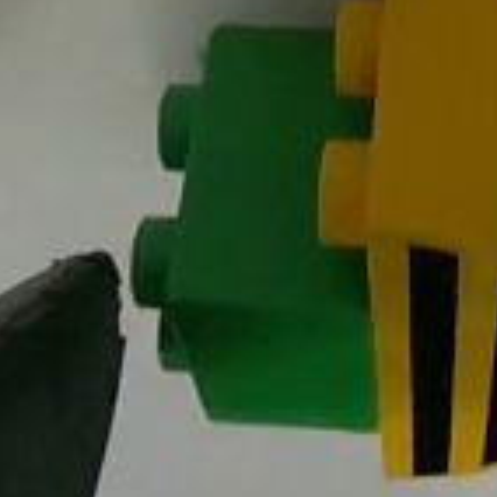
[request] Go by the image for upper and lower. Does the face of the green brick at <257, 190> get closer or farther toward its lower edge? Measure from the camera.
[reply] closer
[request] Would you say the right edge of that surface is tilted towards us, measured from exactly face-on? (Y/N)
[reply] Y
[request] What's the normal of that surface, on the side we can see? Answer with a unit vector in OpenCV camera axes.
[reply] (-0.17, -0.37, -0.91)
